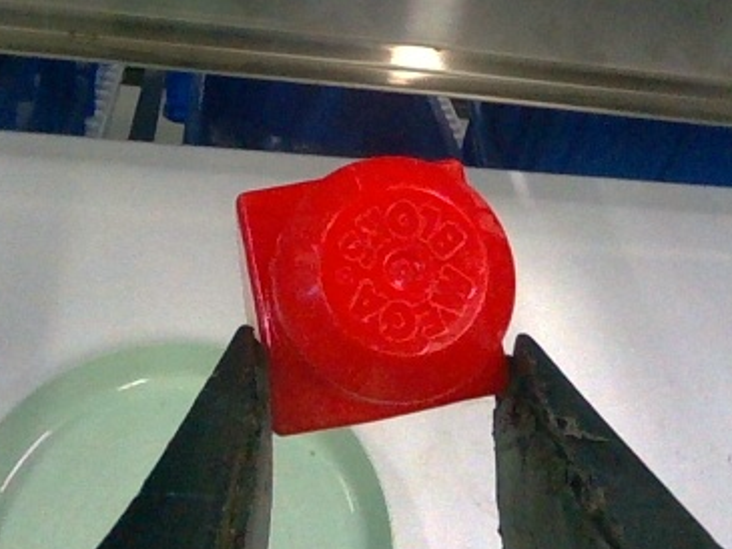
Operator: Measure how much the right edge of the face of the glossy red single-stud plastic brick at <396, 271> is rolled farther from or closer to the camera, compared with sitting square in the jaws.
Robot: 5 degrees farther
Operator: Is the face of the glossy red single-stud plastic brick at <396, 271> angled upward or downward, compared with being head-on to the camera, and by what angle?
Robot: 19 degrees up
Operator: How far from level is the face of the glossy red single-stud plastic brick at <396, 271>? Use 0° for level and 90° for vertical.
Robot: 24 degrees
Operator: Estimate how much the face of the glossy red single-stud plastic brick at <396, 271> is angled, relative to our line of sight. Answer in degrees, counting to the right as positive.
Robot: 11
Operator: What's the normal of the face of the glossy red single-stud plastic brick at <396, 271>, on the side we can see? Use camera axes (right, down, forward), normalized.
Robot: x=0.15, y=-0.32, z=-0.94
